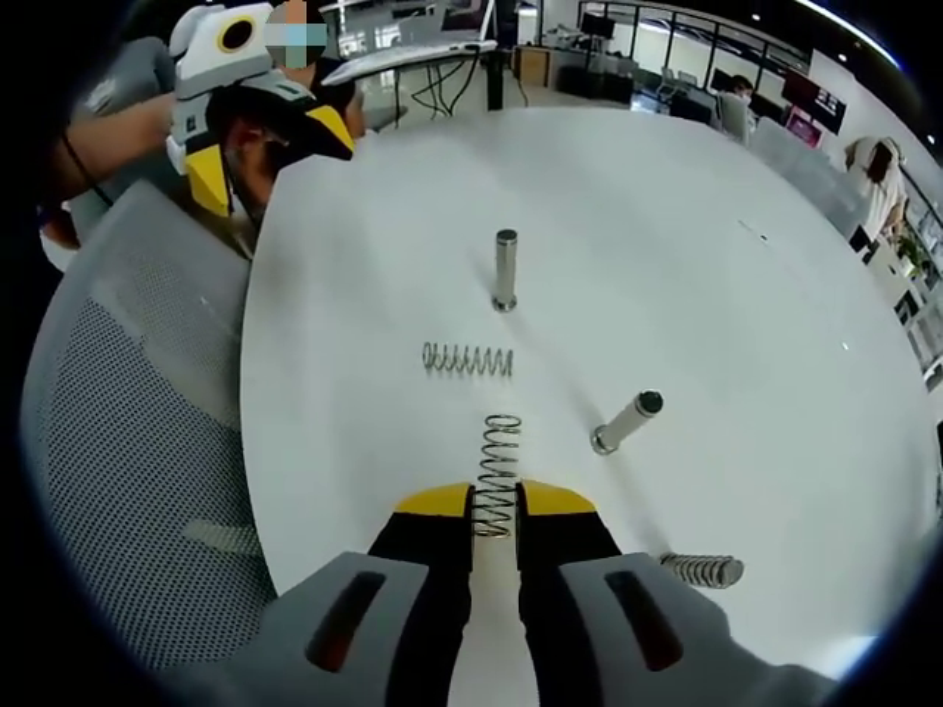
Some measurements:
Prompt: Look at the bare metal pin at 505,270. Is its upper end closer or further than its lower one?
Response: Closer.

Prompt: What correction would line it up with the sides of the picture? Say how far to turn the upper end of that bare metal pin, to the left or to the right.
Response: Turn it 2 deg left.

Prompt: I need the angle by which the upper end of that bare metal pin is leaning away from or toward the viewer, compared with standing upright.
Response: 2 deg toward.

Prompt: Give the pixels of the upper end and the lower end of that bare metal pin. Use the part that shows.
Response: 507,230 and 503,311

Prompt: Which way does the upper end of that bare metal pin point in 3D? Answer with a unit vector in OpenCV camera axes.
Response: [-0.06, -0.49, -0.87]

